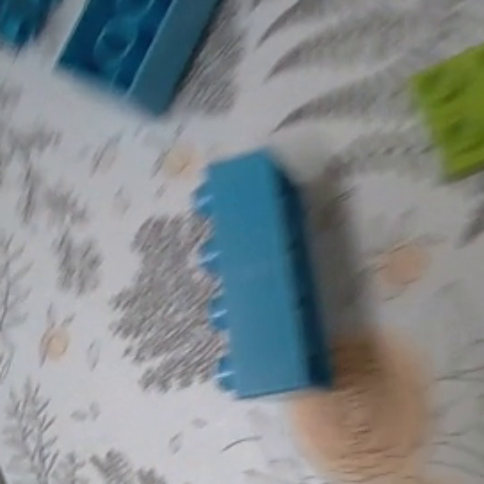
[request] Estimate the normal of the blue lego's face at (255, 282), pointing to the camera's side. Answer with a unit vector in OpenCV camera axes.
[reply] [-0.34, -0.22, -0.91]
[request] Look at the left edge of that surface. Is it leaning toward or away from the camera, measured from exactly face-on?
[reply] away
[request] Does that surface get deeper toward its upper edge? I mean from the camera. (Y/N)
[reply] Y
